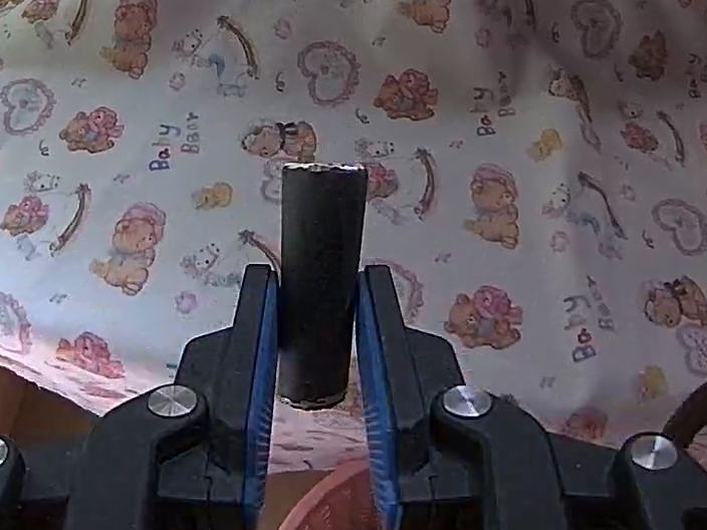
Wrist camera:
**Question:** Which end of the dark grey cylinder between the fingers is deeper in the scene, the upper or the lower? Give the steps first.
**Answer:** Ends: lower (313, 408); upper (325, 165)
Axis, upper to lower (right, down, forward): (-0.05, 0.97, 0.23)
Result: The lower end.

